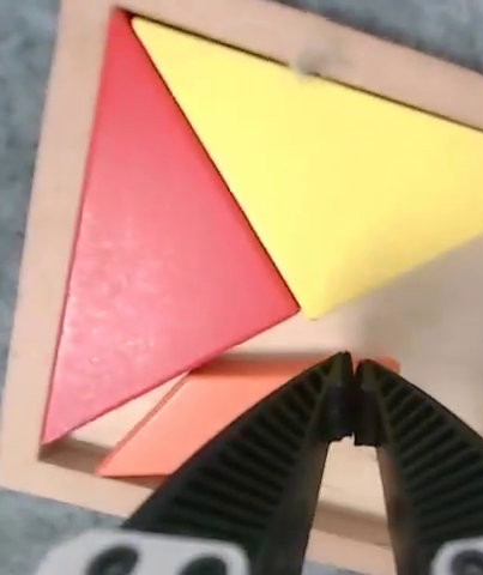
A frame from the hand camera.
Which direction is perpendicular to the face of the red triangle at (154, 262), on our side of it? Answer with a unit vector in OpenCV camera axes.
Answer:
x=-0.24, y=0.27, z=-0.93
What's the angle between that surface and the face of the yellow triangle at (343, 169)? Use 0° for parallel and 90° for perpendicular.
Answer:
1 degree
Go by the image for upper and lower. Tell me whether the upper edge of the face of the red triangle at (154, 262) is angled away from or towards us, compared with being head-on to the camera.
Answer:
Towards us
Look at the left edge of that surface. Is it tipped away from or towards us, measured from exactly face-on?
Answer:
Away from us
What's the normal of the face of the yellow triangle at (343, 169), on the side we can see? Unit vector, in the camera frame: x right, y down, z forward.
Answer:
x=-0.23, y=0.29, z=-0.93
